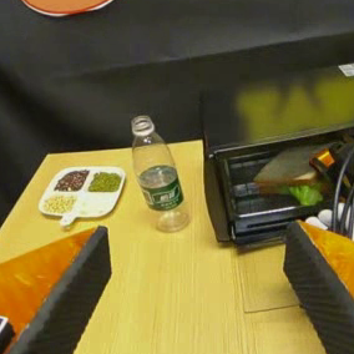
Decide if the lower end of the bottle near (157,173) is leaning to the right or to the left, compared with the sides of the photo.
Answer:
To the right.
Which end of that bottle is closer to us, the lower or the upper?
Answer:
The upper end.
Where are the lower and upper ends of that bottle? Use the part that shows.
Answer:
(175,231) and (140,115)
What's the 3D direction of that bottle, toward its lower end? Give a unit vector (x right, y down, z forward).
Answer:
[0.21, 0.86, 0.47]
